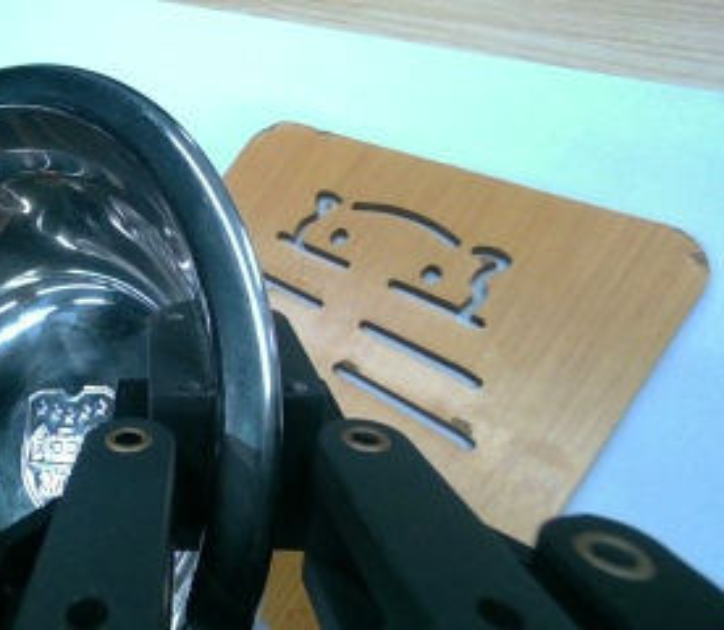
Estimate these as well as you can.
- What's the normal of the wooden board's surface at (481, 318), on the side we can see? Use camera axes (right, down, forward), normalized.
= [-0.17, -0.40, -0.90]
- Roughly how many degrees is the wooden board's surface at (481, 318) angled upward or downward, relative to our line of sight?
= up by 23°
